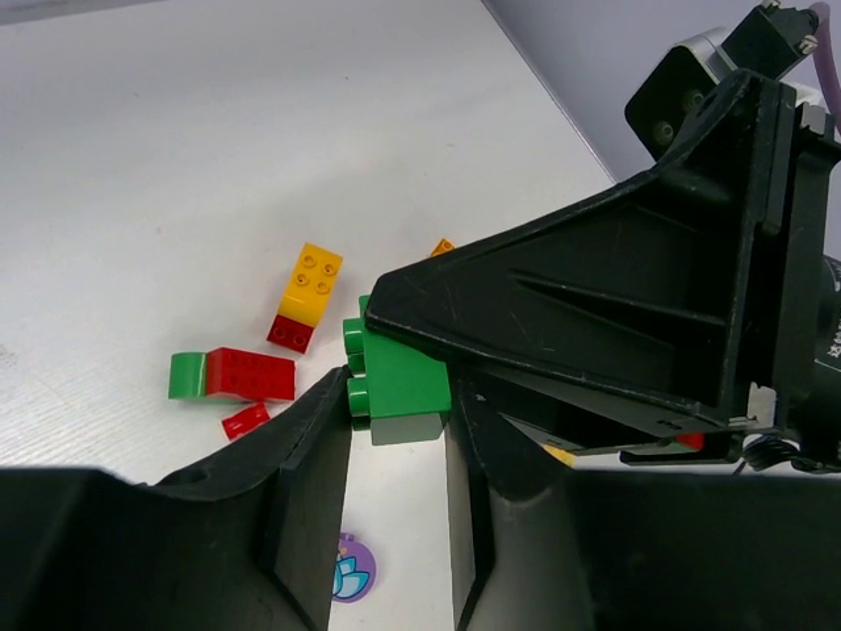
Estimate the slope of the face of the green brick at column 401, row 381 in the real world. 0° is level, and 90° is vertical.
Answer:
28°
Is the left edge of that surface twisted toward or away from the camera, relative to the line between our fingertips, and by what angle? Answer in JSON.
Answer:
{"direction": "away", "degrees": 6}
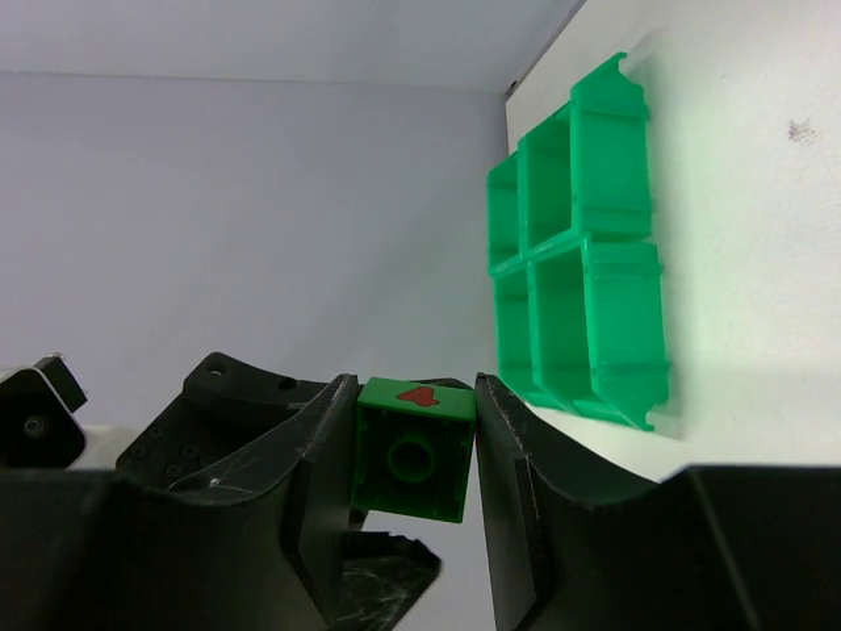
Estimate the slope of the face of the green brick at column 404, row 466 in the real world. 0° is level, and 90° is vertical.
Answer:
74°
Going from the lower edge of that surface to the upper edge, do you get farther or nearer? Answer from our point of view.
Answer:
nearer
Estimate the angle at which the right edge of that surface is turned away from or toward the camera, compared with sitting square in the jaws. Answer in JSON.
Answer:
{"direction": "toward", "degrees": 4}
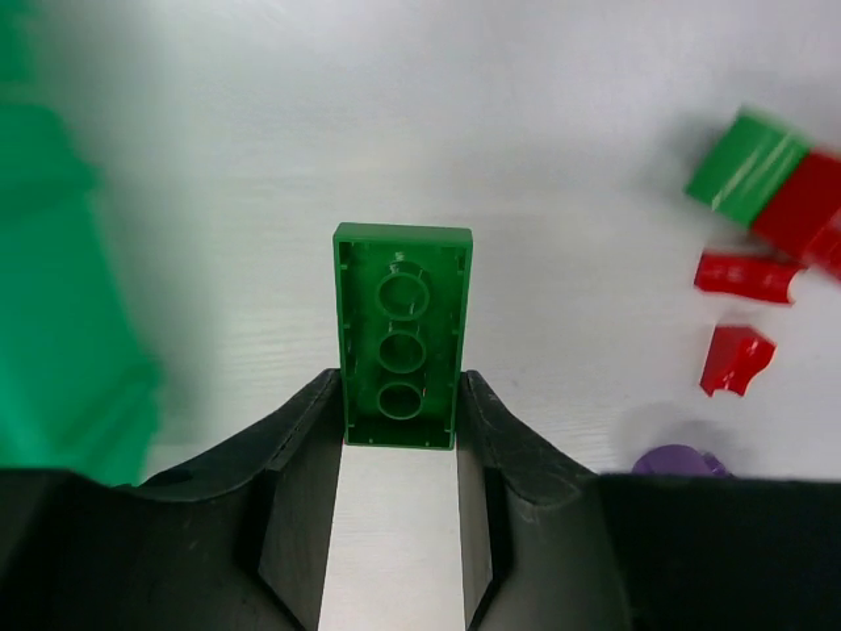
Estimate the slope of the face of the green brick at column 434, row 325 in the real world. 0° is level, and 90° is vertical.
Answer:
5°
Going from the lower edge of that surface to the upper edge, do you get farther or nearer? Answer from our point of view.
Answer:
nearer
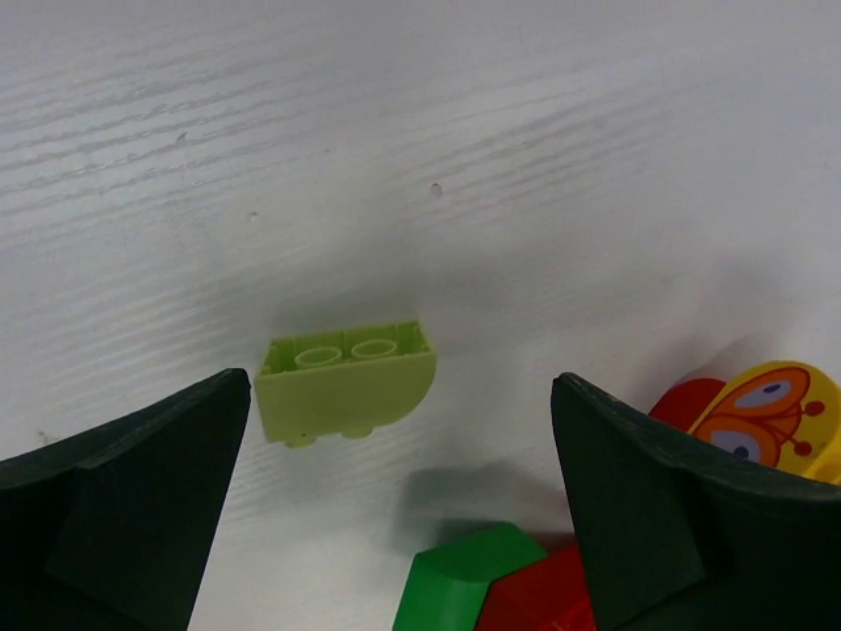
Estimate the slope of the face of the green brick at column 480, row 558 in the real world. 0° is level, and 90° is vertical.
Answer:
89°
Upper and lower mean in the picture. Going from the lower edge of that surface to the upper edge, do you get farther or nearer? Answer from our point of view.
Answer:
farther
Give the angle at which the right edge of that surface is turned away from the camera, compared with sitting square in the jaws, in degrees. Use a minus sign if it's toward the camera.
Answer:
12
